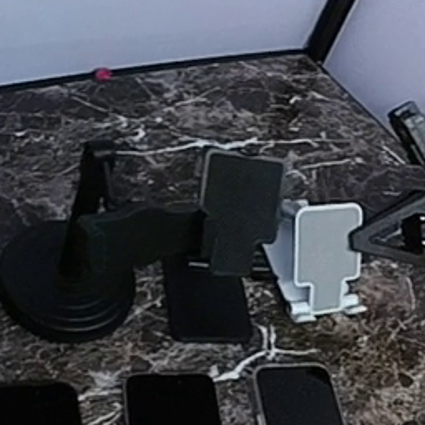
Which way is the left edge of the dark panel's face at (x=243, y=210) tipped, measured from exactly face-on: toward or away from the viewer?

Toward.

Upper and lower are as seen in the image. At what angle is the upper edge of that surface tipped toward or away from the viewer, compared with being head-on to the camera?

8 degrees toward.

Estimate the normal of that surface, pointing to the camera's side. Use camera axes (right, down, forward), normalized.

[0.33, 0.13, -0.93]

